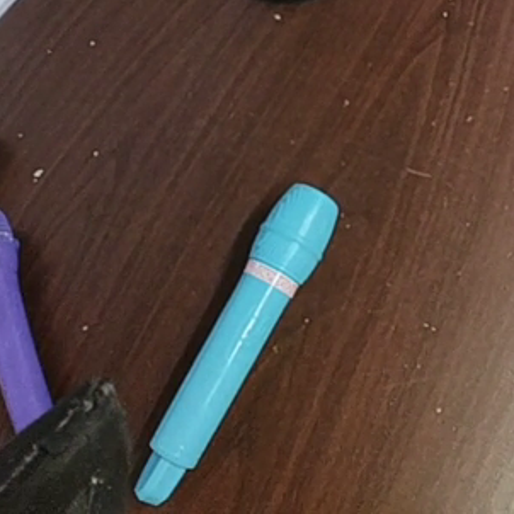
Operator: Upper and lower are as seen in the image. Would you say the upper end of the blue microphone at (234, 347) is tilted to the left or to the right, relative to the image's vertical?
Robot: To the right.
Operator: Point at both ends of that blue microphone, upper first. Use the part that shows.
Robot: (322, 192) and (145, 503)
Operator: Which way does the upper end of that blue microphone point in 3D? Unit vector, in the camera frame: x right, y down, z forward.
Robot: (0.50, -0.86, 0.13)
